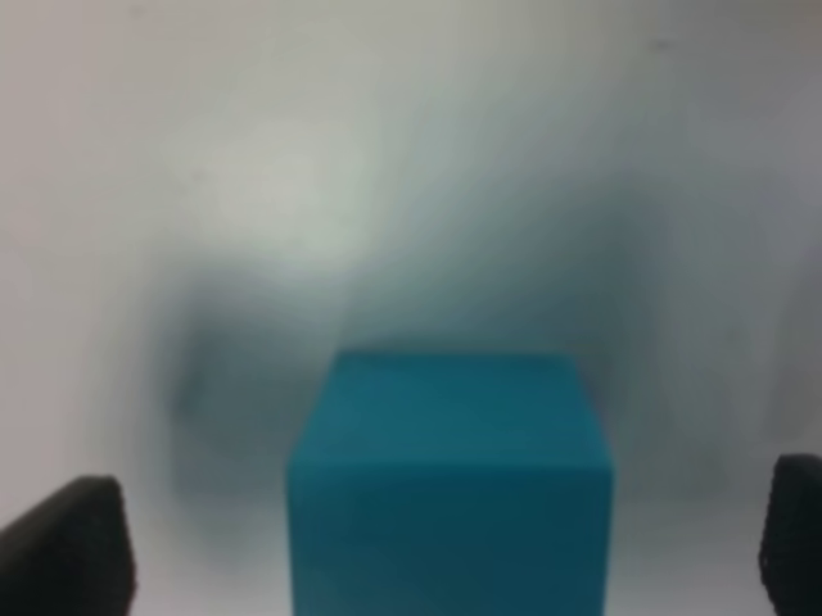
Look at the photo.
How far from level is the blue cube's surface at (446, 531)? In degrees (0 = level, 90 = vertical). 4°
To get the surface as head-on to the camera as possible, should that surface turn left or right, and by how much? Turn it left by 3°
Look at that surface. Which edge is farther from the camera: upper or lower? The lower edge
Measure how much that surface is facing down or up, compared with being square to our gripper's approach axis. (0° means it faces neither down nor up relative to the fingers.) Up by 12°
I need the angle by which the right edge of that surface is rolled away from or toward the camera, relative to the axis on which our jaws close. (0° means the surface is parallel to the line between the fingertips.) Toward the camera by 2°
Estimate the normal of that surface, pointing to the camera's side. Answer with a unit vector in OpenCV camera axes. [0.00, 0.19, -0.98]
